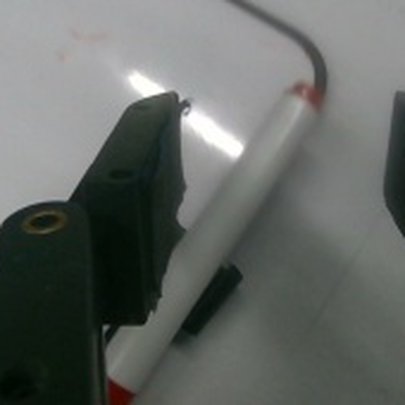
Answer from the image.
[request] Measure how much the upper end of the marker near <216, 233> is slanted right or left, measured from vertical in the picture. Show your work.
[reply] Ends: upper <310, 87>; lower <108, 400>
Result: 33 deg right.
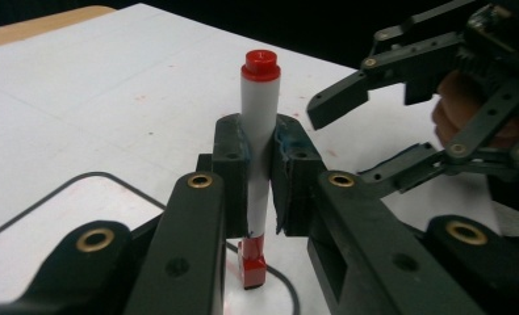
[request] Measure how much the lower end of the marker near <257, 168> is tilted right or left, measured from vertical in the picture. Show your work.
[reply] Ends: lower <252, 288>; upper <263, 50>
Result: 3 deg left.
